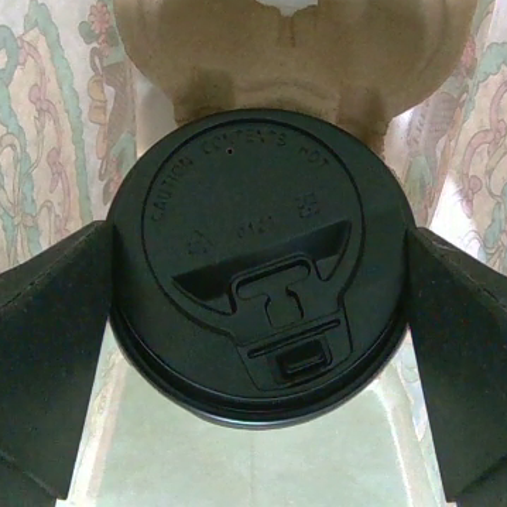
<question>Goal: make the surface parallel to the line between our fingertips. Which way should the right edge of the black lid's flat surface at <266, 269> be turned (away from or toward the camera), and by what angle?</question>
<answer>0°</answer>
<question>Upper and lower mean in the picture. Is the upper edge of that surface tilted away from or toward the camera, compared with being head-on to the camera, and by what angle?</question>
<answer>away from the camera by 8°</answer>
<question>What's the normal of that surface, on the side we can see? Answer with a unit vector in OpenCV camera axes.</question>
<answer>(-0.01, -0.17, -0.99)</answer>
